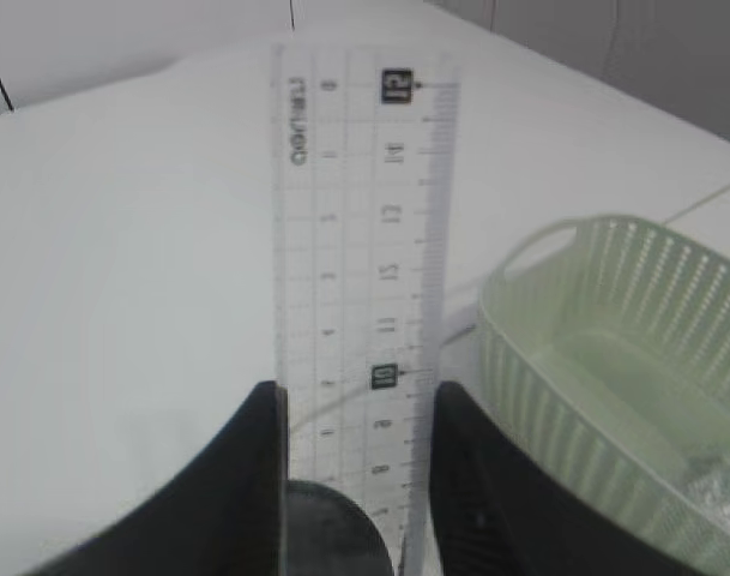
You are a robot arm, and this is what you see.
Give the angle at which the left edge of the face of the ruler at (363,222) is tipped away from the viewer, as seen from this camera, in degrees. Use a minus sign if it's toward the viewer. -5
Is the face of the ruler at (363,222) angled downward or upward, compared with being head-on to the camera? downward
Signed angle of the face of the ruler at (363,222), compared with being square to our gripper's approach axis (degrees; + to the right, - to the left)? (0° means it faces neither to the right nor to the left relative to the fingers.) 4
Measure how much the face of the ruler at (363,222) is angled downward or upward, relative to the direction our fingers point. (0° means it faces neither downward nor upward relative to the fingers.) upward by 8 degrees
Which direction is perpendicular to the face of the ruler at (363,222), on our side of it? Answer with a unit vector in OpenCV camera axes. (0.08, 0.25, -0.96)
